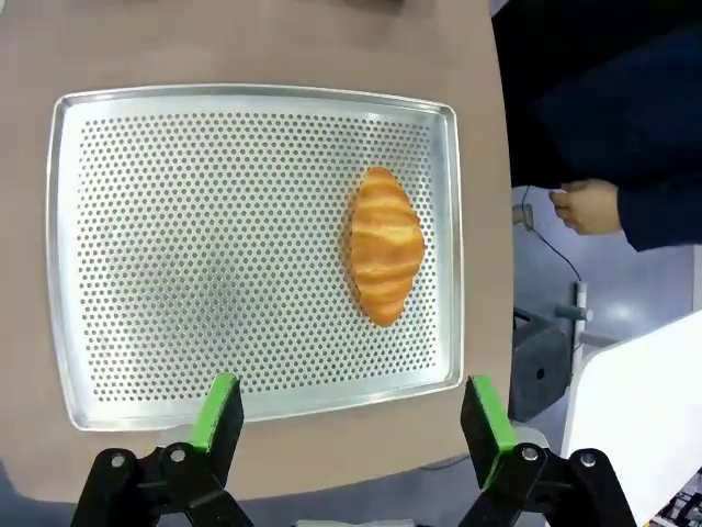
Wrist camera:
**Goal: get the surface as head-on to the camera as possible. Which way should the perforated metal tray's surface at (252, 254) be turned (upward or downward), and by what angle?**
0°

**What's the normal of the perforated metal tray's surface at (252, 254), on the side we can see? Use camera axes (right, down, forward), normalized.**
(0.33, 0.03, -0.94)

